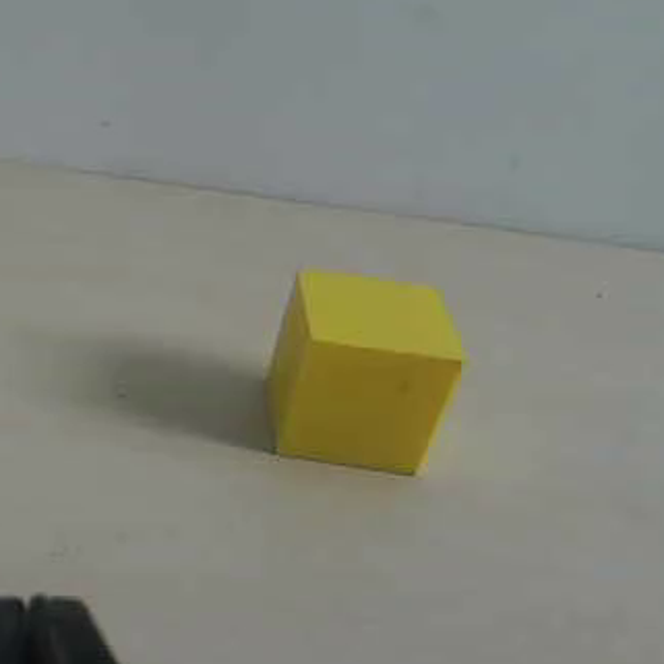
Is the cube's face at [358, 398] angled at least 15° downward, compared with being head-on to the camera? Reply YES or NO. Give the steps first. Normal (right, down, forward): [0.08, 0.52, -0.85]
Result: YES
